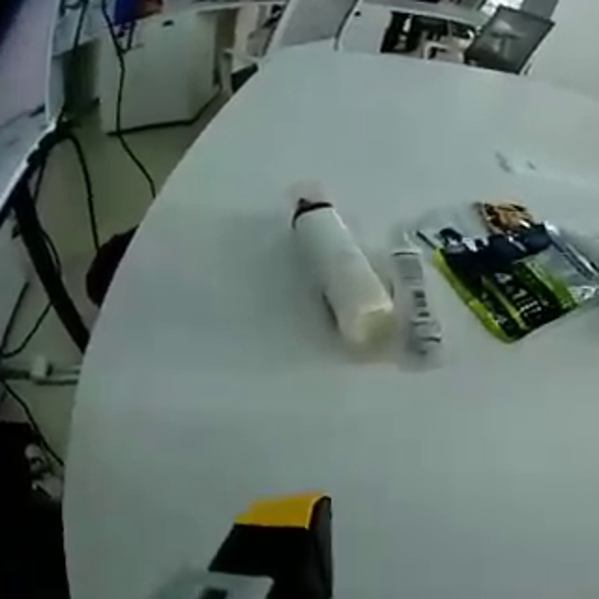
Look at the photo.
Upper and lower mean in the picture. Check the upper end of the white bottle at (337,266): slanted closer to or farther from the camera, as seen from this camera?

farther

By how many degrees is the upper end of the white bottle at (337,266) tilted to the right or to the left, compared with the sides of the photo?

left by 28 degrees

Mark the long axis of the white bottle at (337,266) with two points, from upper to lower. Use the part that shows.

(299,190) and (381,340)

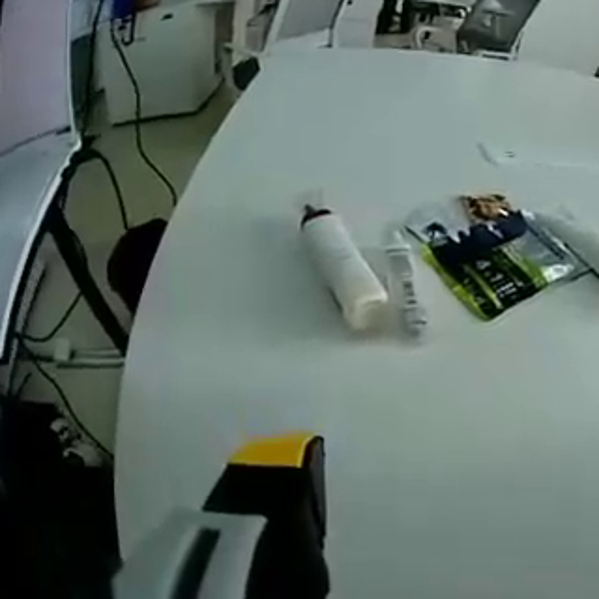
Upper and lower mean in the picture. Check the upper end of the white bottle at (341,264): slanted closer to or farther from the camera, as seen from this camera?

farther

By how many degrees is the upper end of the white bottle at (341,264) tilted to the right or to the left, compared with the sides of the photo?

left by 31 degrees

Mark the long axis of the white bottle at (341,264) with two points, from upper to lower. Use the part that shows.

(308,204) and (377,321)

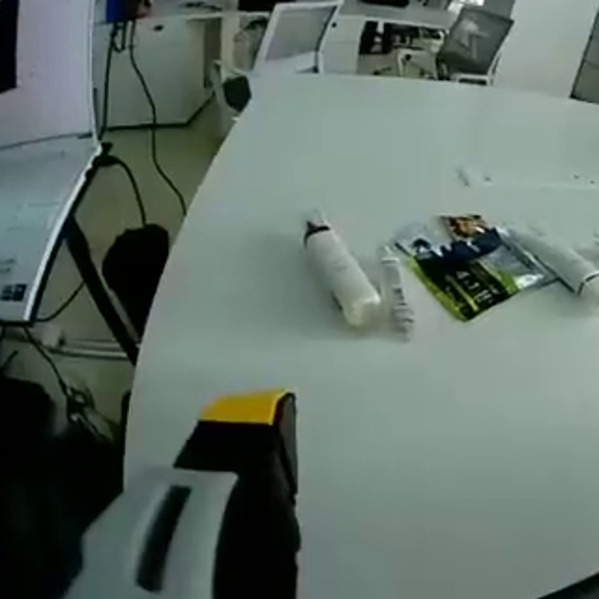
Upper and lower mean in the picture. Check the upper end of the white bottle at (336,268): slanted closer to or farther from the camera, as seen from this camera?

farther

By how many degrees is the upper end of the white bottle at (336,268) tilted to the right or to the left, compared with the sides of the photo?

left by 32 degrees

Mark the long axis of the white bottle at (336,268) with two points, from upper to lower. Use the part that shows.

(304,215) and (371,320)

